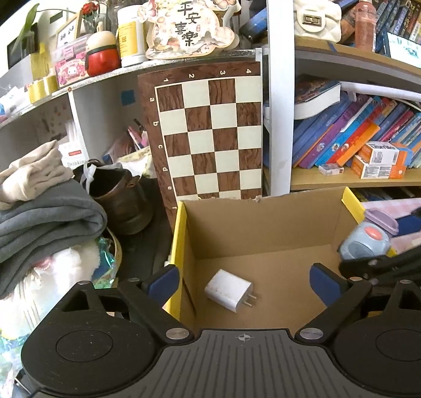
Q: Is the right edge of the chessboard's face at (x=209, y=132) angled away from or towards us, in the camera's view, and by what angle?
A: 1° towards
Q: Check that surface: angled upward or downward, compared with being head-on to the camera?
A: down
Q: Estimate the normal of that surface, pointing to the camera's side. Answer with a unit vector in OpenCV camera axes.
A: [0.00, 0.56, -0.83]
